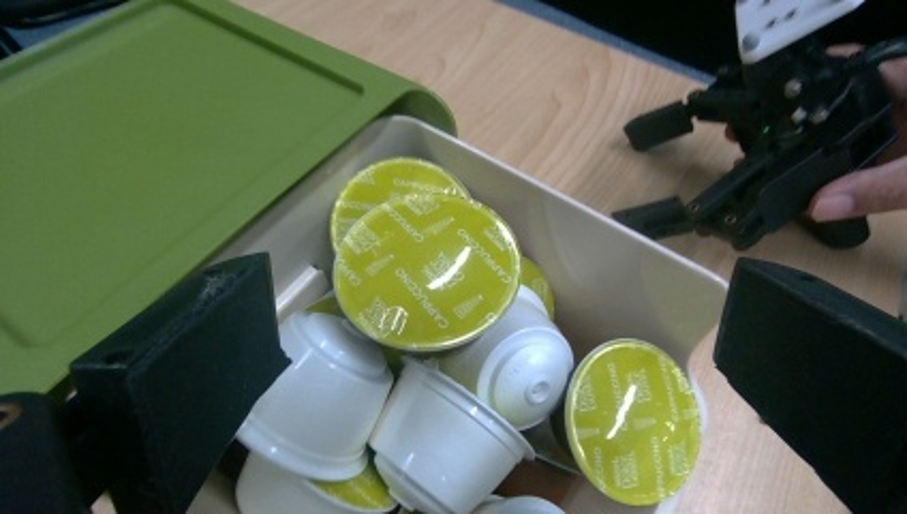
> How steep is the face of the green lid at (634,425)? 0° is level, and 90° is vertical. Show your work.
Normal (right, down, forward): x=0.27, y=-0.26, z=-0.93
Up: x=0.00, y=-0.57, z=-0.82
Result: 24°
